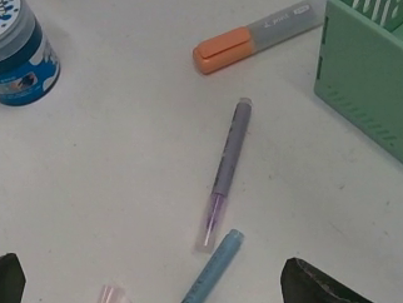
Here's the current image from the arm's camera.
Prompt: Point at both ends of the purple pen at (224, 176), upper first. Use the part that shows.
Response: (247, 98) and (202, 251)

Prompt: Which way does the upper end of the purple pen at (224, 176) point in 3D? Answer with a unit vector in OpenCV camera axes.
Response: x=0.27, y=-0.86, z=0.44

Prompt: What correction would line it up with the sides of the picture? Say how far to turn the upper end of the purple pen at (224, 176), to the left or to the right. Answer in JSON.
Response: {"turn": "left", "degrees": 16}

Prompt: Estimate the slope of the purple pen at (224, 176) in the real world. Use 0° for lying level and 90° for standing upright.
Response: 2°

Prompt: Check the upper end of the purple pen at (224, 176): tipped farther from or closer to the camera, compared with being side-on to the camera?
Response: Farther

